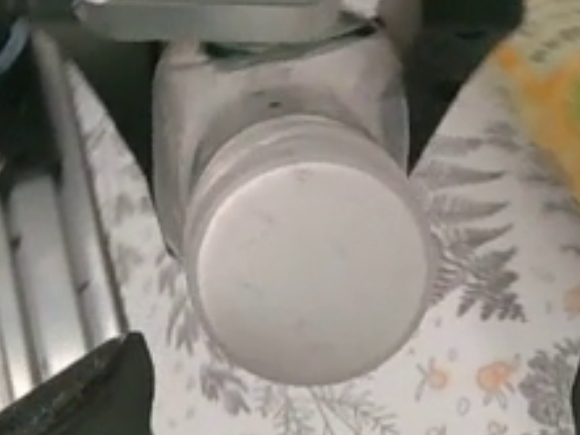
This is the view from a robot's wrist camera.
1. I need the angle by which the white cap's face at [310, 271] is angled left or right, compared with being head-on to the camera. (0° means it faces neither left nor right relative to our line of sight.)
5° right
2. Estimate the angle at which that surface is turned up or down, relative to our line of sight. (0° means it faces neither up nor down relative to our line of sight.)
17° down
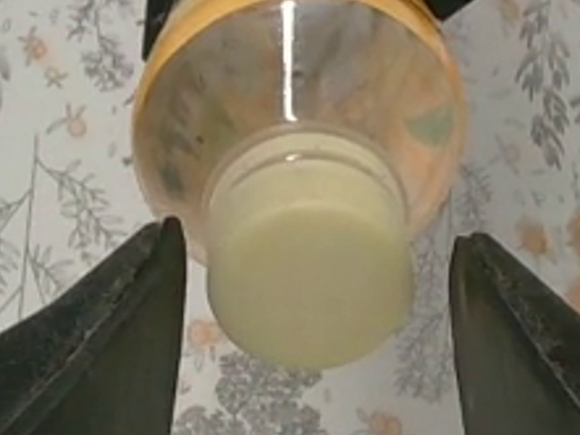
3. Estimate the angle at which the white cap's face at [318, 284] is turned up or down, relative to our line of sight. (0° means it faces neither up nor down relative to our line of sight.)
39° down
